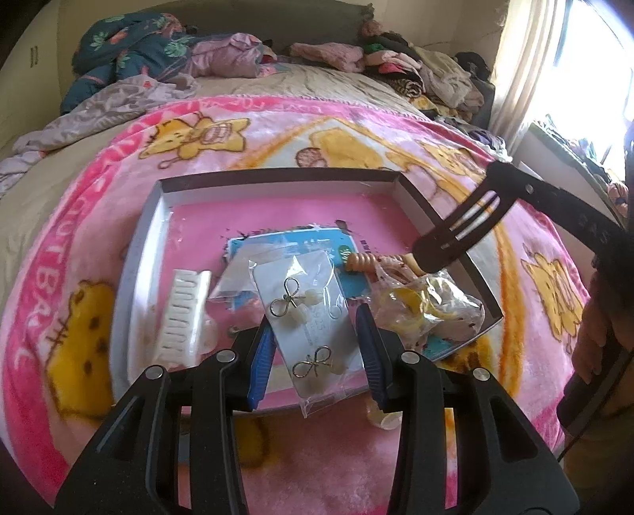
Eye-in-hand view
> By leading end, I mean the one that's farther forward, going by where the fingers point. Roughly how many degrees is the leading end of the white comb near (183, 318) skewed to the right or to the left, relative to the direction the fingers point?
left by 5 degrees
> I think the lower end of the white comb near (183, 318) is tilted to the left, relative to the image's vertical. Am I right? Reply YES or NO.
YES
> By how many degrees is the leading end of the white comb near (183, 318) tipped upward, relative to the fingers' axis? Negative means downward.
32
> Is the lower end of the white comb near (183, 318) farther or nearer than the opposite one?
nearer
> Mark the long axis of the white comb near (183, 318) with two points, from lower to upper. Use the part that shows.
(174, 371) and (196, 266)
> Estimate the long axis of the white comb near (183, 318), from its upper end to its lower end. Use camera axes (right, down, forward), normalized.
x=0.08, y=0.75, z=-0.65
